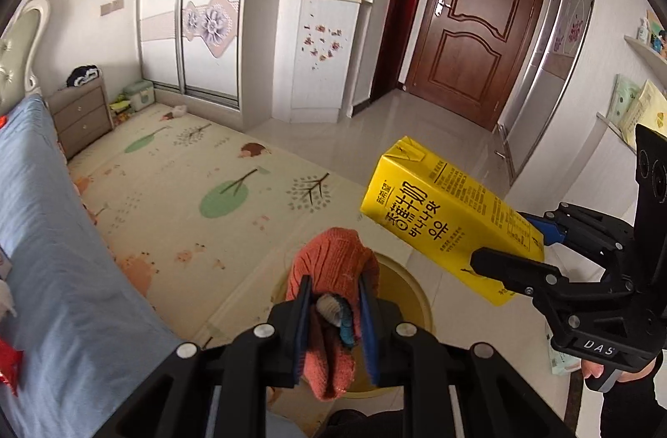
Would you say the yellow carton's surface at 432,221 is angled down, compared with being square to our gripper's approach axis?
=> yep
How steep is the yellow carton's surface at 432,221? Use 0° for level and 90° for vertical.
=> 88 degrees
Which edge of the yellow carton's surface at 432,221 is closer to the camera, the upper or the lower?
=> the upper edge
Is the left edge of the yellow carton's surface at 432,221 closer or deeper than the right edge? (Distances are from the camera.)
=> deeper
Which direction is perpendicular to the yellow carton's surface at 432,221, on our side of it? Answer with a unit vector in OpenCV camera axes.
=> [-0.57, 0.52, -0.64]
